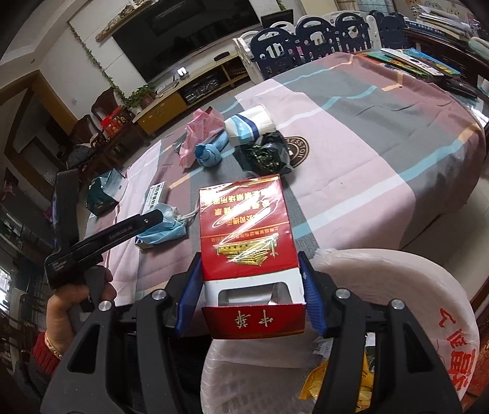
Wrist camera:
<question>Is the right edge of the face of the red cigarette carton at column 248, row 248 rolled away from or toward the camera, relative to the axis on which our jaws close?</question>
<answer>toward the camera</answer>
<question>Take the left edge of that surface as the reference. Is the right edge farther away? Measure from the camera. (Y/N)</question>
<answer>N</answer>
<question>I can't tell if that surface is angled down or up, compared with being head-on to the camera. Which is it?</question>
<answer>up</answer>
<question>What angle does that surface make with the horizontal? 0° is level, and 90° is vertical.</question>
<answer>17°</answer>
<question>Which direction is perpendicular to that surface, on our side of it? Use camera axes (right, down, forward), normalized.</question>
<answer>(-0.19, -0.42, -0.88)</answer>
